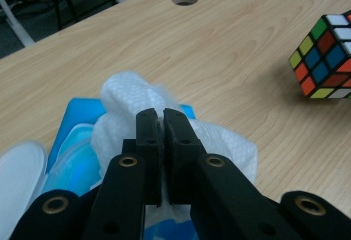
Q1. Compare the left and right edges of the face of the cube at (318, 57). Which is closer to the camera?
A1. the right edge

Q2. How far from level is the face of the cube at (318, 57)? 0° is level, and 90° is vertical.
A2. 85°

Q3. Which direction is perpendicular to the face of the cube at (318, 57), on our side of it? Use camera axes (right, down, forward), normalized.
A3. [-0.98, 0.04, -0.19]

